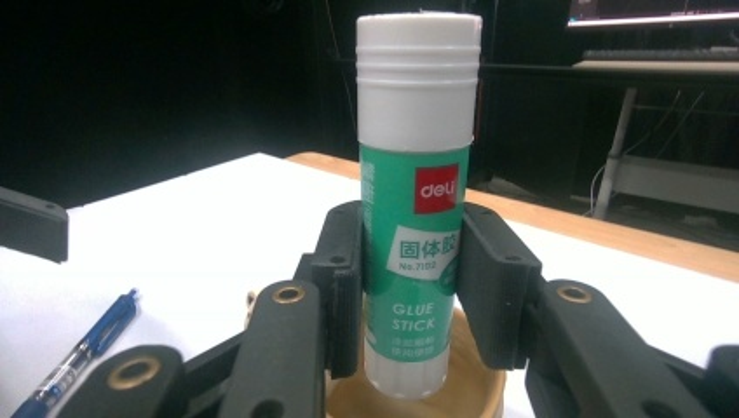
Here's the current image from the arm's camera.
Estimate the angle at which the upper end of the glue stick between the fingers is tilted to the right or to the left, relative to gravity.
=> 1° to the right
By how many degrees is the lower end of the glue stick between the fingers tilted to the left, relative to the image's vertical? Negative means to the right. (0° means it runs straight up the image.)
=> 2
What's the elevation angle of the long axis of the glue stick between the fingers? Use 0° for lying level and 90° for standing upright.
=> 81°
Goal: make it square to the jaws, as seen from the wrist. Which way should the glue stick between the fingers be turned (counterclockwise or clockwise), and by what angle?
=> 0°
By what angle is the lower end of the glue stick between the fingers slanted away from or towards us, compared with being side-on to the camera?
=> 21° away from us
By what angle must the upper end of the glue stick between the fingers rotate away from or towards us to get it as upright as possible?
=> turn it 9° towards us
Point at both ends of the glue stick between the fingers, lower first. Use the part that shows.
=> (406,398) and (421,13)
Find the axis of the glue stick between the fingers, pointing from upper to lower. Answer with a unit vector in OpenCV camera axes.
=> (-0.01, 0.96, 0.29)
